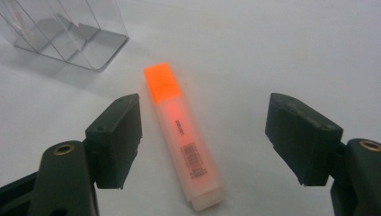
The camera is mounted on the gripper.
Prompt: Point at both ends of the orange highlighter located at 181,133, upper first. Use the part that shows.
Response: 155,65 and 209,206

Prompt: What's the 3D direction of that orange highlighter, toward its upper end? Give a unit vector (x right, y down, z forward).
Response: [-0.35, -0.79, 0.49]

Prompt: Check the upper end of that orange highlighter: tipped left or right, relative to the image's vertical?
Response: Left

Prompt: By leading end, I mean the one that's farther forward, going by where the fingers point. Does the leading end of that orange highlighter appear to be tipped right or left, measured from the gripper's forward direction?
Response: Left

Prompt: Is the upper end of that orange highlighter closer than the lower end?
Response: Nope

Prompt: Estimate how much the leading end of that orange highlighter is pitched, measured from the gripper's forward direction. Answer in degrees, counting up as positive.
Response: 40

